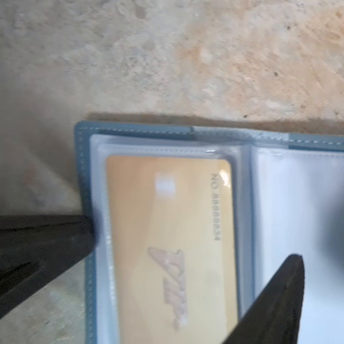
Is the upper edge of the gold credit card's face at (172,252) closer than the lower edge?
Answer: Yep
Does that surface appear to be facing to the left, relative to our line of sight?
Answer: Yep
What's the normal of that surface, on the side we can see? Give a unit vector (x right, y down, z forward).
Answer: x=-0.65, y=0.23, z=-0.72
